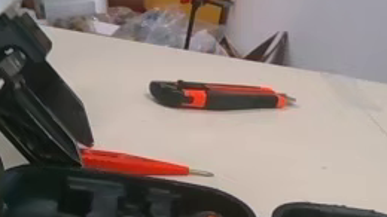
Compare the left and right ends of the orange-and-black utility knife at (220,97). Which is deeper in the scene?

Right.

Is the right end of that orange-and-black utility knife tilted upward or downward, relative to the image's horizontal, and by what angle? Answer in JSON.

{"direction": "down", "degrees": 2}

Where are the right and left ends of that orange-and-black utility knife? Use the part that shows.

(294,99) and (149,94)

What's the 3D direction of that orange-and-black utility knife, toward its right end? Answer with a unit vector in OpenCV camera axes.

[0.87, 0.02, 0.49]

